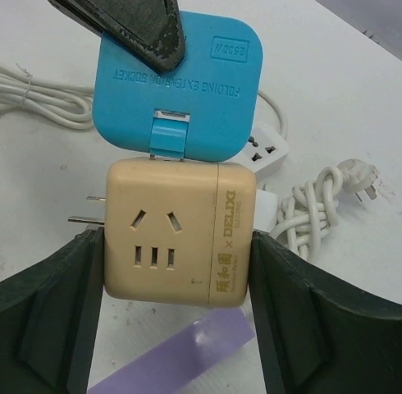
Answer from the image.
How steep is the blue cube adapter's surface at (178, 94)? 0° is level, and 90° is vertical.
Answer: 36°
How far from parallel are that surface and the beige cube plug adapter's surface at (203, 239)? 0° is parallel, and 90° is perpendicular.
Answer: 6°
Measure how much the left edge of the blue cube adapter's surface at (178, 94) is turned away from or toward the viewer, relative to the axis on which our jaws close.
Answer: 1° away from the viewer
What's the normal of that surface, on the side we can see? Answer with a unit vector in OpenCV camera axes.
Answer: x=0.04, y=0.11, z=-0.99
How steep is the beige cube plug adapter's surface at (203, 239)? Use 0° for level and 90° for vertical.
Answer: 32°
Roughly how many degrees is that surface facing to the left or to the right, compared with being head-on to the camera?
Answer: 1° to the left
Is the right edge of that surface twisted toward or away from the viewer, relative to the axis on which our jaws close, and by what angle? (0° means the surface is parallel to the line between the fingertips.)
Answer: 5° toward the viewer
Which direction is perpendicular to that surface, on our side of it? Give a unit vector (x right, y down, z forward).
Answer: x=-0.03, y=0.02, z=-1.00
